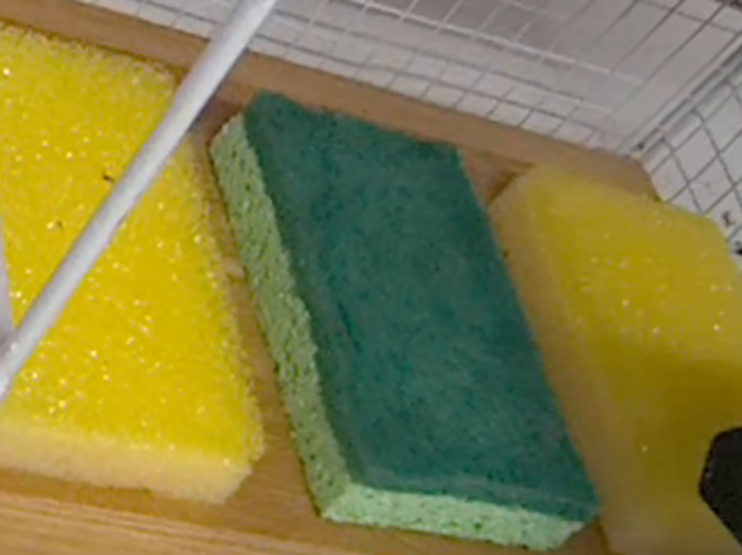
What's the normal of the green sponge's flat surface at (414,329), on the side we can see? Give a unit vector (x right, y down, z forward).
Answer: x=0.58, y=-0.62, z=-0.53
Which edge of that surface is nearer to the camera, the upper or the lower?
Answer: the lower edge
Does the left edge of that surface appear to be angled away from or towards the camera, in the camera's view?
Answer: towards the camera
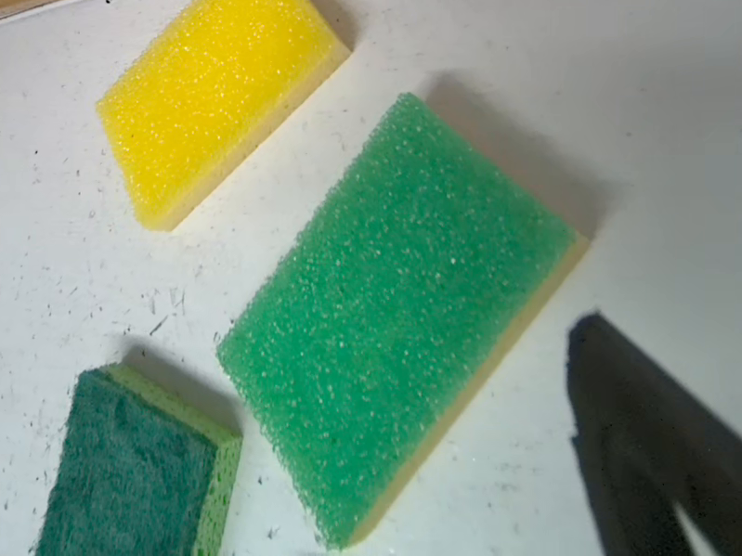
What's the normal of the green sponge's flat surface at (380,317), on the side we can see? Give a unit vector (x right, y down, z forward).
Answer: x=-0.42, y=-0.04, z=-0.91
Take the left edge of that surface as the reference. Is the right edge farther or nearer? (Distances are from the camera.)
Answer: nearer
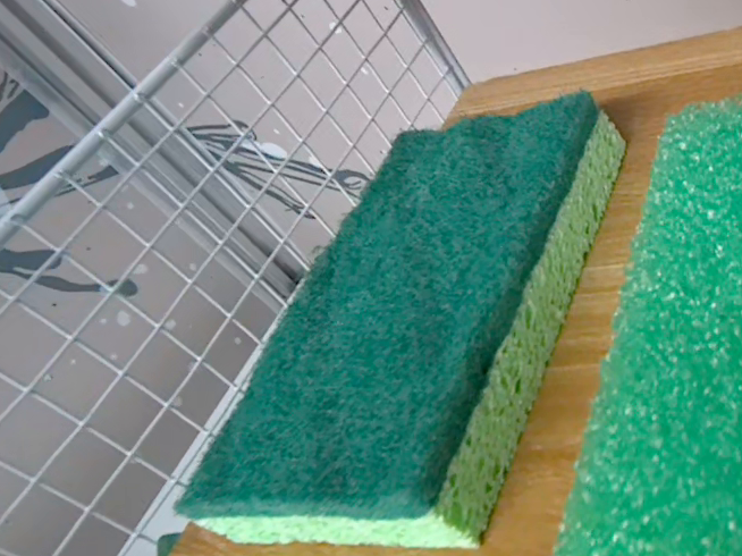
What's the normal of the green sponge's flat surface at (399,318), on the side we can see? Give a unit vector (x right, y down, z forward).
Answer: x=-0.61, y=-0.63, z=-0.48
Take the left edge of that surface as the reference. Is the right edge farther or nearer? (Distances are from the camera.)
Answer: nearer
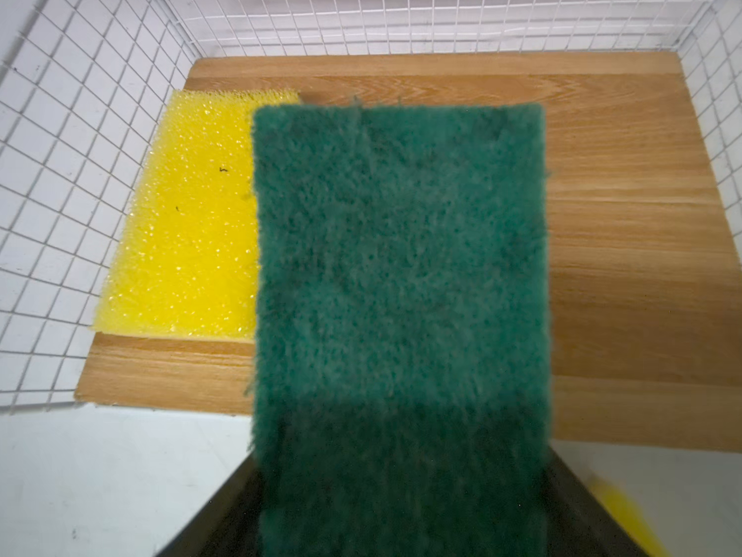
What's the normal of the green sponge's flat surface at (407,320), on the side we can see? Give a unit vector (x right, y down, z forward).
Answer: x=-0.11, y=-0.01, z=-0.99
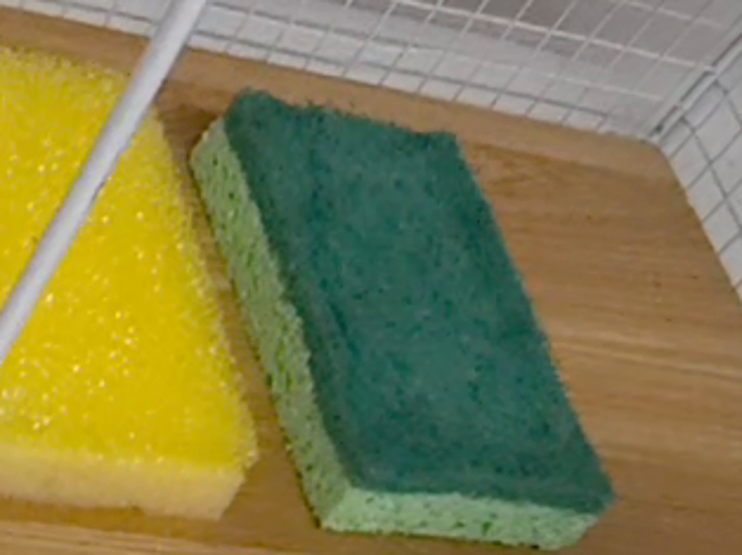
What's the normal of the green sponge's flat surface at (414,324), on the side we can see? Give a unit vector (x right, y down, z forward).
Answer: x=0.52, y=-0.68, z=-0.52
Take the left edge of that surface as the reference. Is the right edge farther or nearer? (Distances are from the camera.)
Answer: farther
